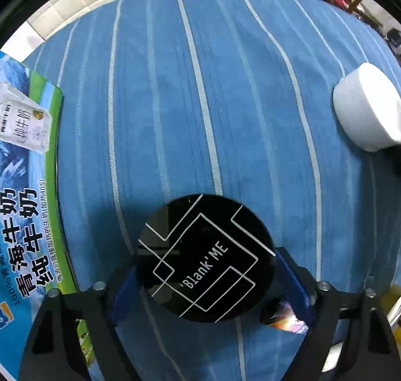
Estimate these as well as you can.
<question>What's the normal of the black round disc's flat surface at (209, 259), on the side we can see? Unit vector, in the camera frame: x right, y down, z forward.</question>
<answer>[-0.07, -0.02, -1.00]</answer>
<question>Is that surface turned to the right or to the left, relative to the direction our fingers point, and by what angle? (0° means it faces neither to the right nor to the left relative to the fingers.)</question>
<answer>left by 2 deg</answer>
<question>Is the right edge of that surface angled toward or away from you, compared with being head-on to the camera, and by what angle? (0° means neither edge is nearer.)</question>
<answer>toward by 1 deg</answer>
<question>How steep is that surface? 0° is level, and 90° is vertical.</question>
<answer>3 deg</answer>
